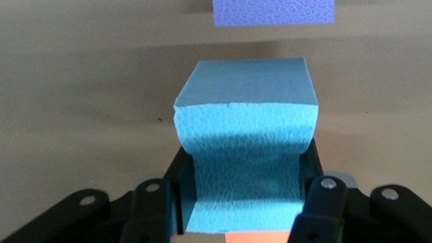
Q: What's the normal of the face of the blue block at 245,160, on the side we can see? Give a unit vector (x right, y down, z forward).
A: [-0.14, 0.49, -0.86]
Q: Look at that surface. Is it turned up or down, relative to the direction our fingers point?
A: Down
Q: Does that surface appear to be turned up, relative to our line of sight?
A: No
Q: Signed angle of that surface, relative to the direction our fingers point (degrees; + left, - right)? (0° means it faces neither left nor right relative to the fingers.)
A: 0
